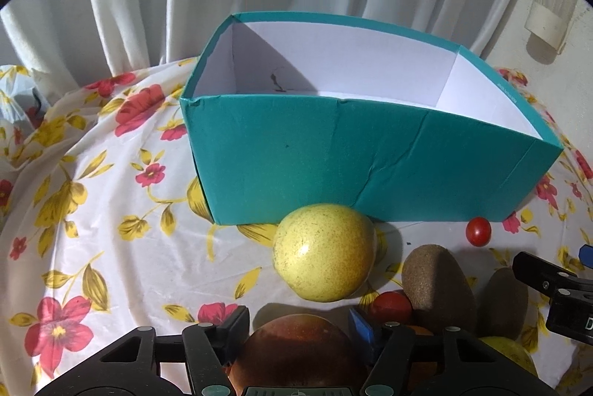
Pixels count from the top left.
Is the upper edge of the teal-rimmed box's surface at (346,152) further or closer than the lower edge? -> closer
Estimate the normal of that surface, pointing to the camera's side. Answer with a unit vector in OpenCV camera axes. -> [0.07, 0.78, -0.62]
